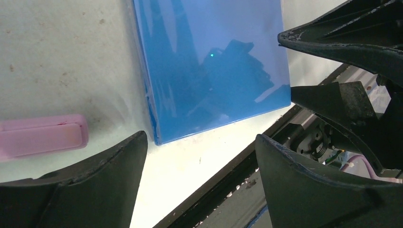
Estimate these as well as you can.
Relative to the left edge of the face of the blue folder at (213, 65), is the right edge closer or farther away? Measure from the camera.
farther away
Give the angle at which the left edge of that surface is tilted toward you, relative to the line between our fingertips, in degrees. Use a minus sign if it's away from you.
30
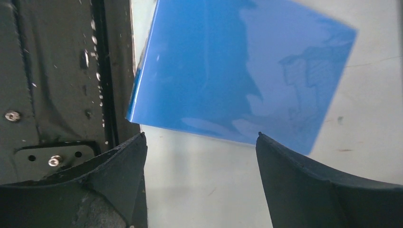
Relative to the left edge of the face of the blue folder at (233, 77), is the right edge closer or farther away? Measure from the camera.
farther away
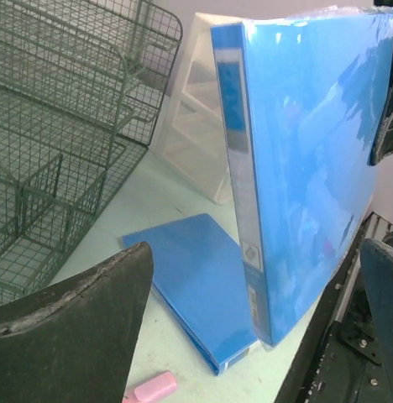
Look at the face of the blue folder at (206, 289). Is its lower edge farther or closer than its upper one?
closer
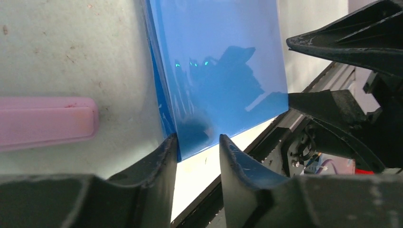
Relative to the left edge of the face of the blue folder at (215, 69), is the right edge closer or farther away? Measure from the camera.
farther away
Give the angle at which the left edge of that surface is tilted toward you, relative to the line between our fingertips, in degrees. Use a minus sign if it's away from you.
39
